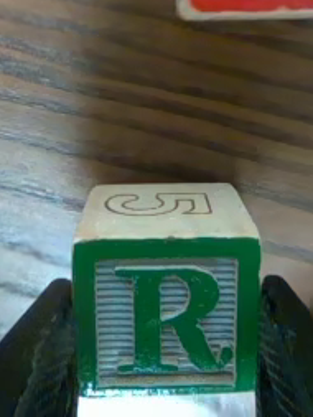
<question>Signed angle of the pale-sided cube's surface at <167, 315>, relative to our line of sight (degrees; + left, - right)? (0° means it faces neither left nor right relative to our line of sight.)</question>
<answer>-1</answer>
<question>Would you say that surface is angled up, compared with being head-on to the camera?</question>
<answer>No.</answer>
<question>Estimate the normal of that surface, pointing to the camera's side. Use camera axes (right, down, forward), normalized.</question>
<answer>(0.00, 0.29, -0.96)</answer>
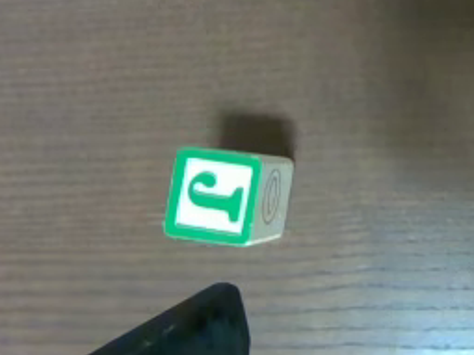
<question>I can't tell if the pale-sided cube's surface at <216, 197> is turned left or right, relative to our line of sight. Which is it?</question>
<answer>Left.</answer>
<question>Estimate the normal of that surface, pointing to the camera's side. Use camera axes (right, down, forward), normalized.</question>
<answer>(-0.41, -0.01, -0.91)</answer>
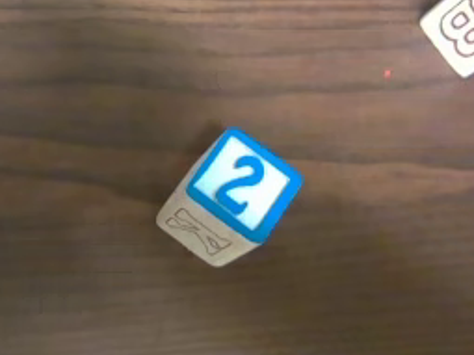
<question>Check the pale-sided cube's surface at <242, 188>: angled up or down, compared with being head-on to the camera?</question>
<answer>Up.</answer>
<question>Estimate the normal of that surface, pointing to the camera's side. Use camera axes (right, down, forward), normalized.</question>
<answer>(0.40, -0.37, -0.84)</answer>
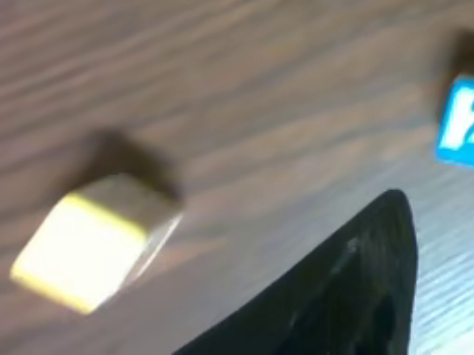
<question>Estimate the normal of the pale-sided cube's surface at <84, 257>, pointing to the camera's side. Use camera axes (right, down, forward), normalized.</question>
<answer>(-0.32, 0.26, -0.91)</answer>
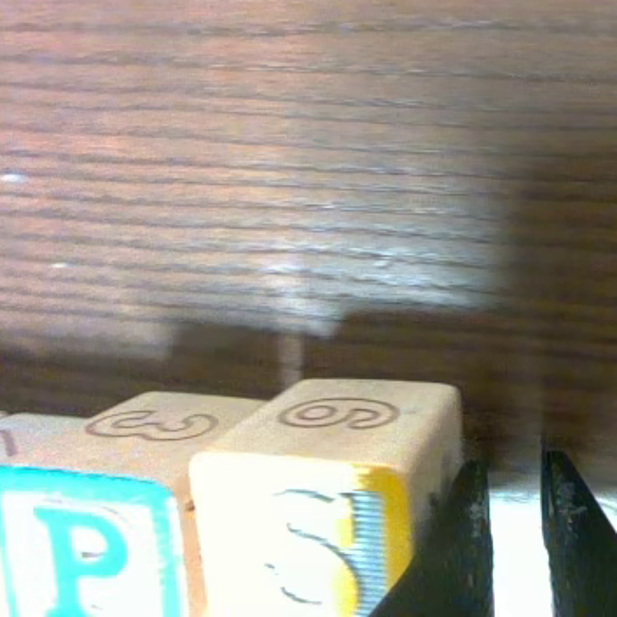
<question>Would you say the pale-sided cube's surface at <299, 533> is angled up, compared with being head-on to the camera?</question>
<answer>No.</answer>
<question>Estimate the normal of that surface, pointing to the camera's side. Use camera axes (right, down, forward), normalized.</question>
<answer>(-0.40, 0.19, -0.90)</answer>
